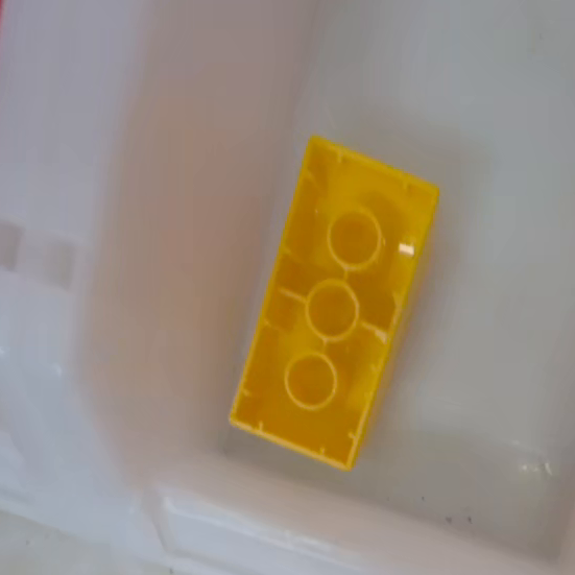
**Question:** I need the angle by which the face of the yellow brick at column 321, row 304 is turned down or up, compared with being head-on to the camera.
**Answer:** Up by 7 degrees

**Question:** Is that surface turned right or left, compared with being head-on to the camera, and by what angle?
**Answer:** Left by 8 degrees

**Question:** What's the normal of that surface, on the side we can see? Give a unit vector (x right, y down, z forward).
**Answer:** [-0.18, -0.14, -0.97]

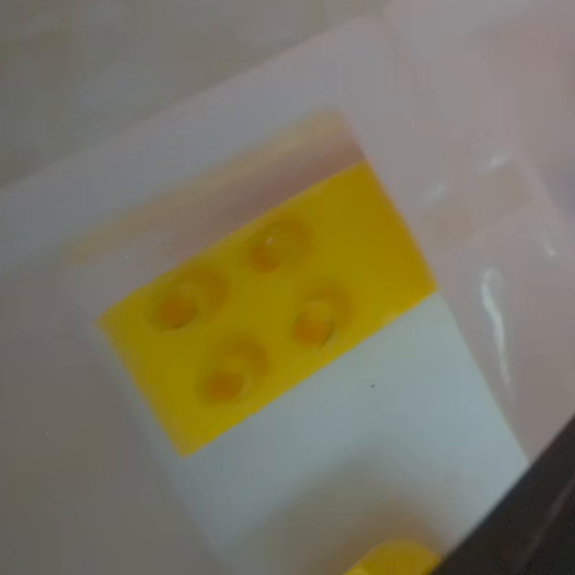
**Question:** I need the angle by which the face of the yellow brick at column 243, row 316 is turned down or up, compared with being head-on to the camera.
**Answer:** Down by 15 degrees

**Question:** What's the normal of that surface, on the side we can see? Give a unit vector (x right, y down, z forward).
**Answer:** [-0.46, 0.21, -0.86]

